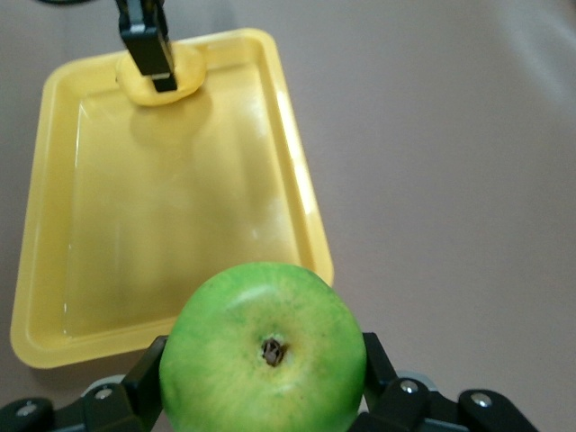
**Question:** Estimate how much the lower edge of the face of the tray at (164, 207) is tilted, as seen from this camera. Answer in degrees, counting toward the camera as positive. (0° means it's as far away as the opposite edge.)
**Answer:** 28

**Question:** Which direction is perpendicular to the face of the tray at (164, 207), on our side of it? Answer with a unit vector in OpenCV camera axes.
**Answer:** x=-0.06, y=-0.41, z=-0.91

